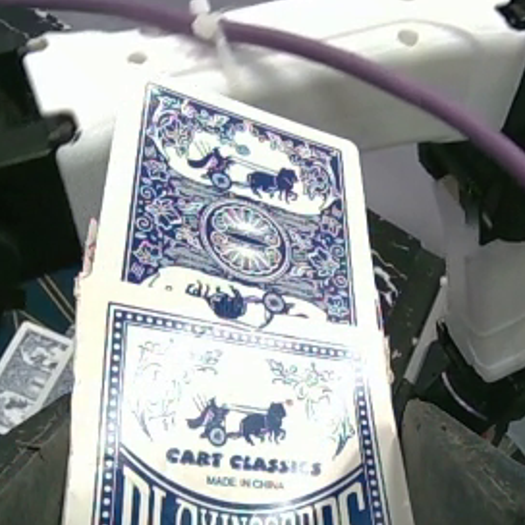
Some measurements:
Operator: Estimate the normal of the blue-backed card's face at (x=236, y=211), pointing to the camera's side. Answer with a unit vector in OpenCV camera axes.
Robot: (0.42, -0.59, -0.69)
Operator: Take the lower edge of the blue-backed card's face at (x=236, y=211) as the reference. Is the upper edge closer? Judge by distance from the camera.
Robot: no
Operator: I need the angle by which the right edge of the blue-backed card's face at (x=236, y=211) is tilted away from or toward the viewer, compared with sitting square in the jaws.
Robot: 24° away from the viewer
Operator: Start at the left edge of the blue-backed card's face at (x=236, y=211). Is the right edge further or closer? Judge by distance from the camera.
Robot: further
